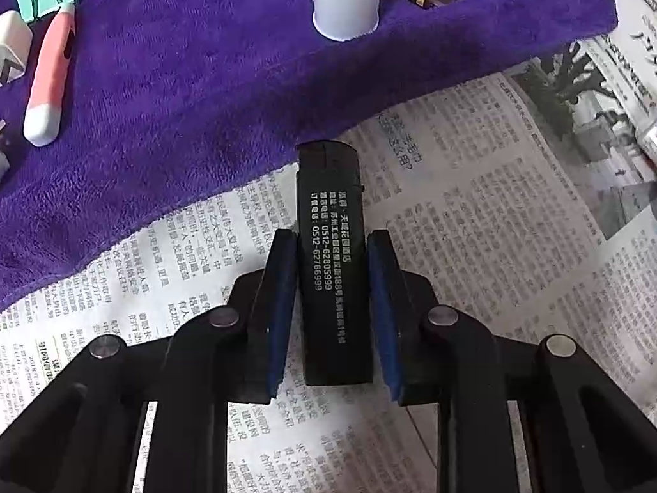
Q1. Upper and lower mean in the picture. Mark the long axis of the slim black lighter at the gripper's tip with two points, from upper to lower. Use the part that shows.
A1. <327, 140> and <336, 386>

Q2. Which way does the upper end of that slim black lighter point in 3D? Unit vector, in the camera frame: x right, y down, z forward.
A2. [-0.03, -0.98, 0.21]

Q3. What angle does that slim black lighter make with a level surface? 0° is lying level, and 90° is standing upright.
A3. 1 degree

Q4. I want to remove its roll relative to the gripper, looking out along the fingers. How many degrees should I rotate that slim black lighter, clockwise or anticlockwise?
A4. Turn it clockwise by 2 degrees

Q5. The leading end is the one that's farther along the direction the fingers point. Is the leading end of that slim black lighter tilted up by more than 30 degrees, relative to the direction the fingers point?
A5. Yep

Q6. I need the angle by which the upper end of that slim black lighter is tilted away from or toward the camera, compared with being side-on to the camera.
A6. Away by 11 degrees

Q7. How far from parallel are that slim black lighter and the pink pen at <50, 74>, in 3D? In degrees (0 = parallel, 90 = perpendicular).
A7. 15 degrees

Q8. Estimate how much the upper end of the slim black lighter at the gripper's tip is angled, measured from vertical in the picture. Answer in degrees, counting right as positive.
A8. -2

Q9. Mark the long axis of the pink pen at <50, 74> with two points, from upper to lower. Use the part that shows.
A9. <65, 3> and <40, 147>

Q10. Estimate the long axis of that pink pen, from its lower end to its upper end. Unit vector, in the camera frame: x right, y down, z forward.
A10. [-0.28, -0.94, 0.20]

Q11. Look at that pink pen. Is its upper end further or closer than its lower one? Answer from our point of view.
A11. Further

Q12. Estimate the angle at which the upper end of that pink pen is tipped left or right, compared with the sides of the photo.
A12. Right by 10 degrees

